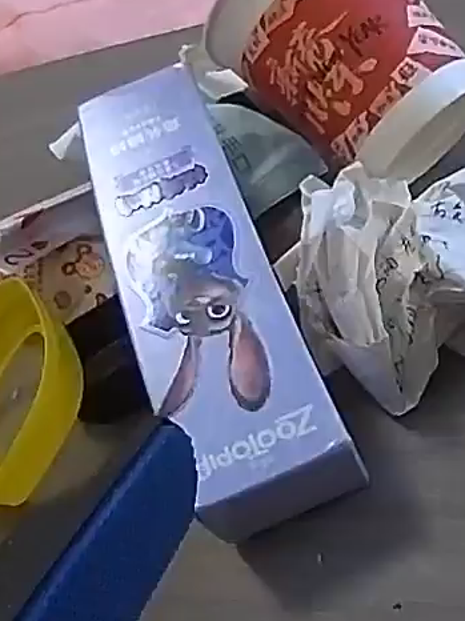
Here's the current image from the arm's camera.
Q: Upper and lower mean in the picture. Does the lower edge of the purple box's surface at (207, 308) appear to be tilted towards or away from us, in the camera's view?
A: Towards
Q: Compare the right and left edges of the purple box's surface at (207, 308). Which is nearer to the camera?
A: Right
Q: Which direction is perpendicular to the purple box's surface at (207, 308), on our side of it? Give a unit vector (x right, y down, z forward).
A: [-0.27, -0.49, -0.83]
